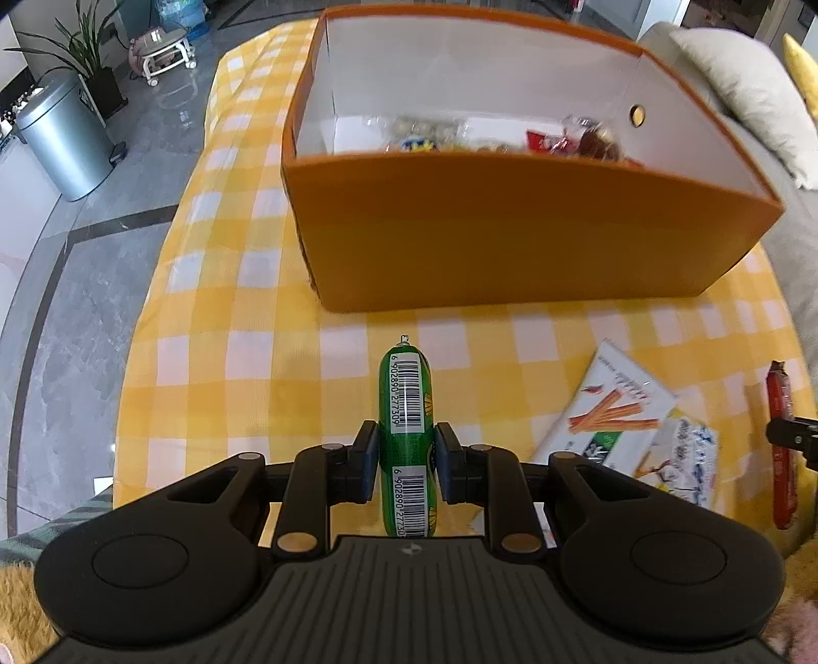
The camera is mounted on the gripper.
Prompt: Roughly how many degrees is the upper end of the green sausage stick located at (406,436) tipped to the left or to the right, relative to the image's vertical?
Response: 0 degrees

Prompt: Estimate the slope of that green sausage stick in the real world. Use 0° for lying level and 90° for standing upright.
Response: 3 degrees

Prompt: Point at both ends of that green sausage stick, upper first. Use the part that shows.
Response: (406,335) and (407,537)

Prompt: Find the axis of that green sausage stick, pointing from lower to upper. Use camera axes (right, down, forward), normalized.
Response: [0.00, -0.92, 0.38]

